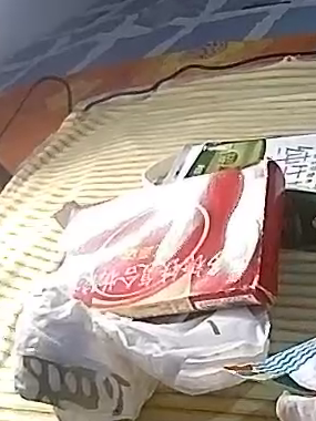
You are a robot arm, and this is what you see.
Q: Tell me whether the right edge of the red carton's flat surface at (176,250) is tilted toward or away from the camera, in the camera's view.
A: toward
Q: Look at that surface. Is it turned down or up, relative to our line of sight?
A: up
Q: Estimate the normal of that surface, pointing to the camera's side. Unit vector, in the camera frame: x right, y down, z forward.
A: [-0.48, -0.67, -0.57]
